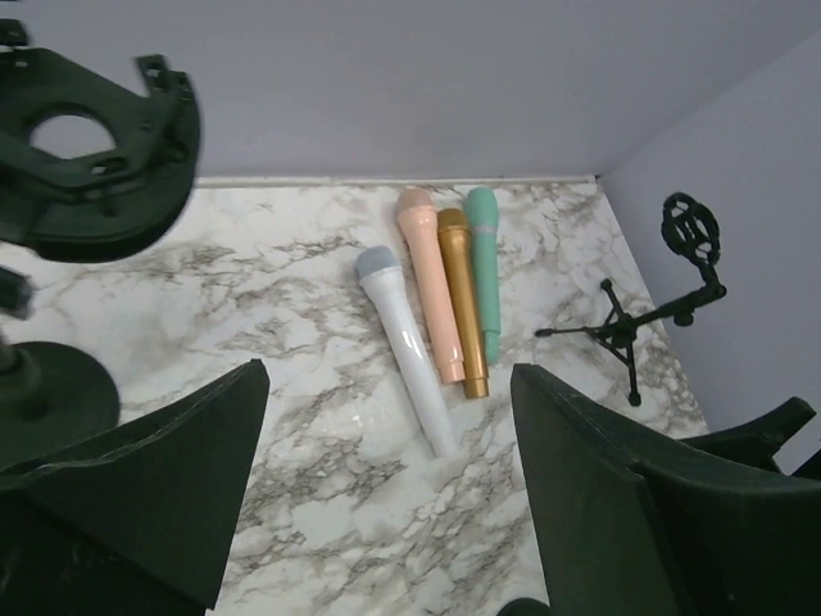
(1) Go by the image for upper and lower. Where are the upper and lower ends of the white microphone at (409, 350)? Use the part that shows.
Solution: (372, 247) and (447, 455)
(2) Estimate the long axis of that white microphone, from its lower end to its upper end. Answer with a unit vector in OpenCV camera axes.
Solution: (-0.34, -0.93, 0.11)
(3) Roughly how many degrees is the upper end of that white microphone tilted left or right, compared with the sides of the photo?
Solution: 20 deg left
